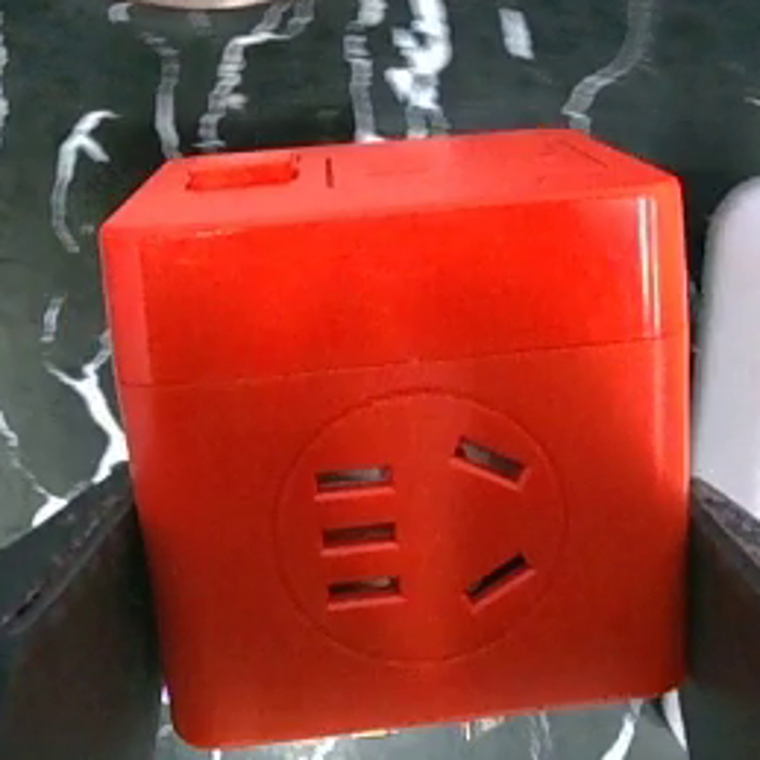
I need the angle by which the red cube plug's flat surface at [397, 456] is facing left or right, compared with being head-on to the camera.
4° right.
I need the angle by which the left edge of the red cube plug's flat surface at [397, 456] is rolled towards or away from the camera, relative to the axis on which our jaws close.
6° towards the camera.
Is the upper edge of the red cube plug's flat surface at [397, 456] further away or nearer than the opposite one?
Nearer.
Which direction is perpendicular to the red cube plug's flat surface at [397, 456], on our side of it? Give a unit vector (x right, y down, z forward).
x=0.05, y=0.29, z=-0.95
